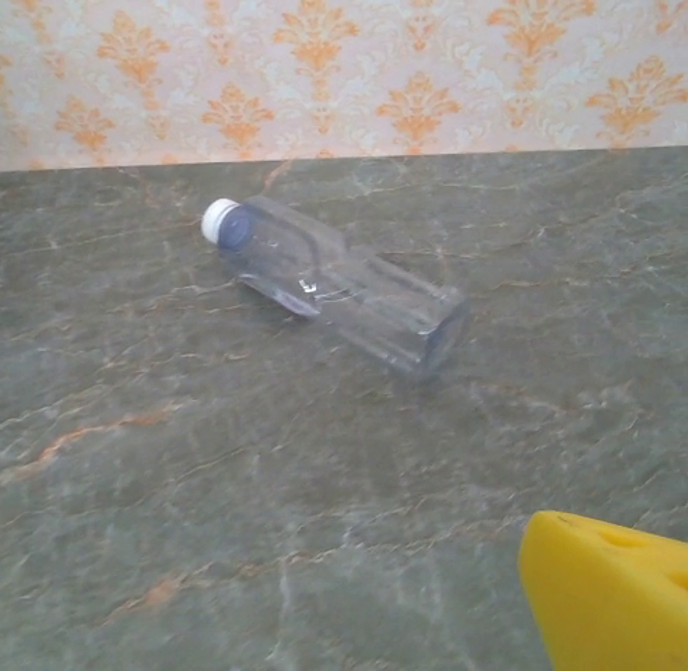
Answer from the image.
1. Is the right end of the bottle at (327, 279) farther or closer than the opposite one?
Closer
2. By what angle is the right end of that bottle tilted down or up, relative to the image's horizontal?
Down by 30°
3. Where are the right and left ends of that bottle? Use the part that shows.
(451, 352) and (206, 210)
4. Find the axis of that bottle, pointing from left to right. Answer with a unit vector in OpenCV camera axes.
(0.79, 0.50, -0.36)
